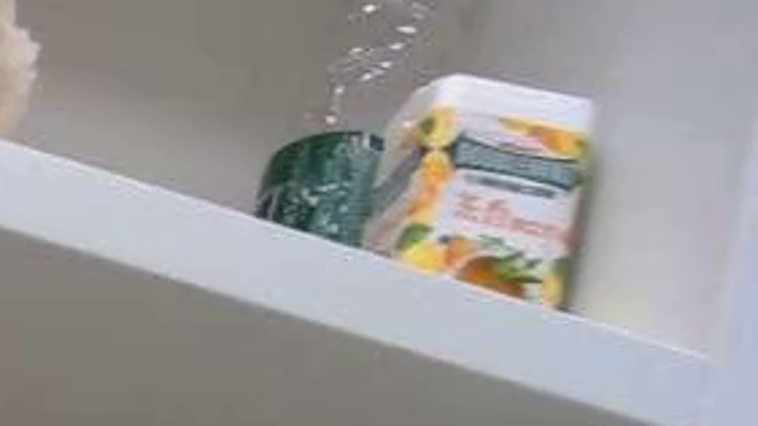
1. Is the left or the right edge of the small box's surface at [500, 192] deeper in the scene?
The right edge.
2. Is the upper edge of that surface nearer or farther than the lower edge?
Farther.
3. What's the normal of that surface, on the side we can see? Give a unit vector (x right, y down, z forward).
(0.34, -0.42, -0.84)
